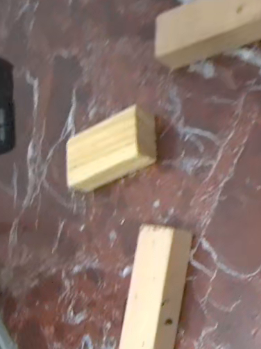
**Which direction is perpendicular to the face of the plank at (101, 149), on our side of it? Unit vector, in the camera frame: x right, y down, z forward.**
x=-0.77, y=-0.22, z=-0.60

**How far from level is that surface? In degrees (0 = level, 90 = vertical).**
1 degree

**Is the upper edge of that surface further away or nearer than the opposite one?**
Further away

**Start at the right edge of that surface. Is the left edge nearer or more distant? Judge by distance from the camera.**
More distant

